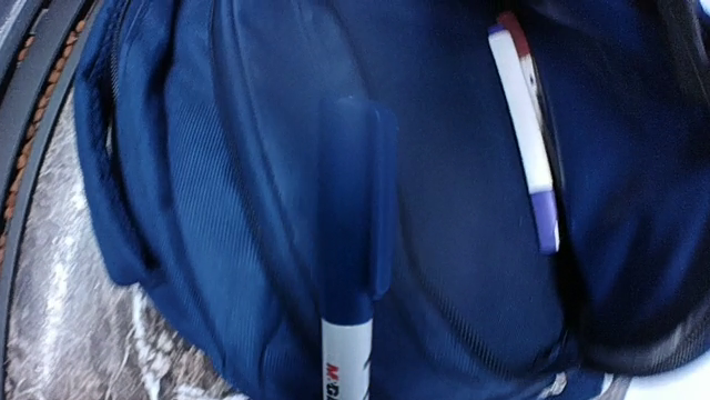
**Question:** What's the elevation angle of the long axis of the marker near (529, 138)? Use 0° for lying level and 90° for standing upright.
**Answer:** 9 deg

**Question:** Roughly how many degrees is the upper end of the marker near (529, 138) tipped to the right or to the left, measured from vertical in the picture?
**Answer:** 15 deg to the left

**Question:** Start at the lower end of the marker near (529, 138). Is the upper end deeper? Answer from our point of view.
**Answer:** yes

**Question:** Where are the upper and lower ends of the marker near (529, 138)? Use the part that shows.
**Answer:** (494, 26) and (552, 253)

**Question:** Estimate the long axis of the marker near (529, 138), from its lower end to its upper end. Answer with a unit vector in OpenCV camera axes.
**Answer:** (-0.19, -0.97, 0.13)

